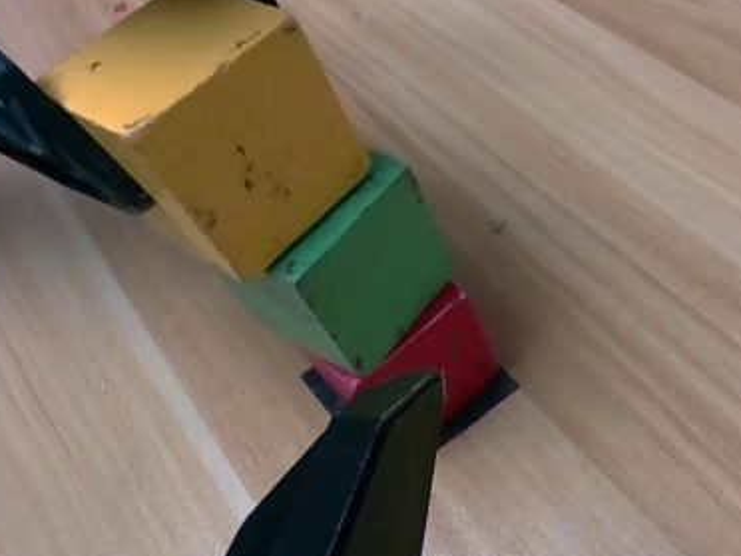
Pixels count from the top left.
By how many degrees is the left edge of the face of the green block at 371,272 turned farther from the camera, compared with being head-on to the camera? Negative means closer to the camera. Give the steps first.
Normal (right, down, forward): [0.66, 0.35, -0.66]
Result: -45
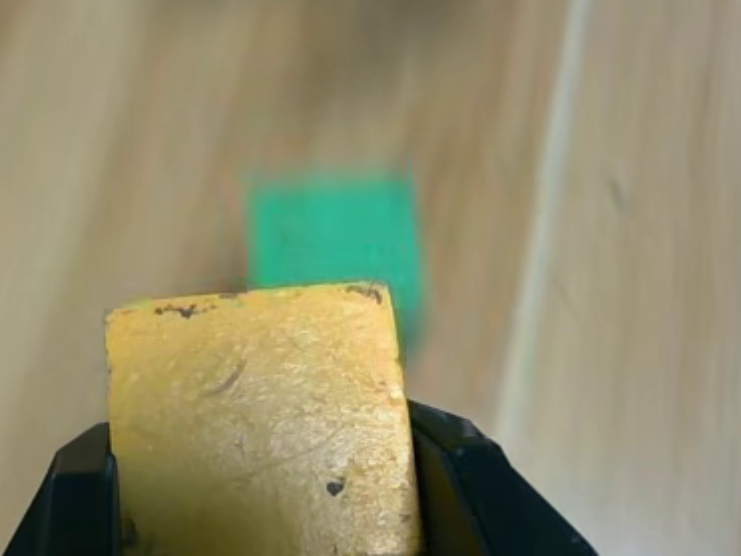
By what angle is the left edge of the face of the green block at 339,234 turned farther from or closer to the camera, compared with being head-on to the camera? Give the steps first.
Normal (right, down, forward): [0.10, -0.45, -0.89]
Result: closer by 4 deg
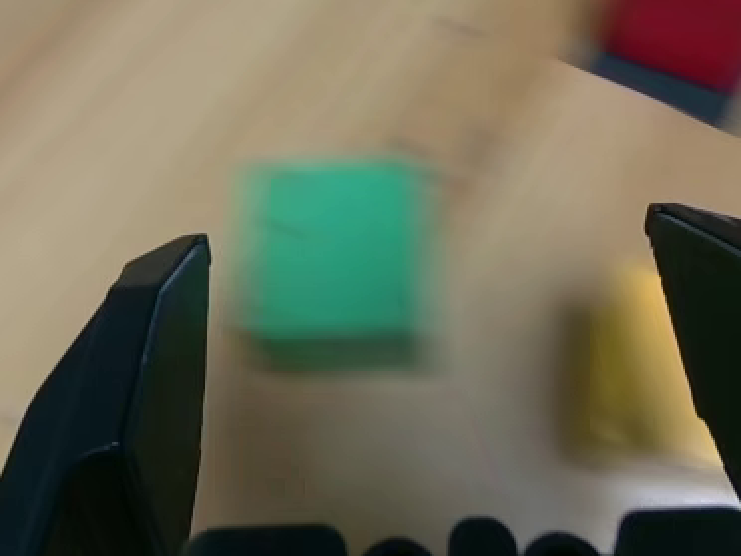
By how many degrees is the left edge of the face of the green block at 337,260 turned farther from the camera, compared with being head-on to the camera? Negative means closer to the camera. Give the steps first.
Normal (right, down, forward): [-0.10, -0.33, -0.94]
Result: 9
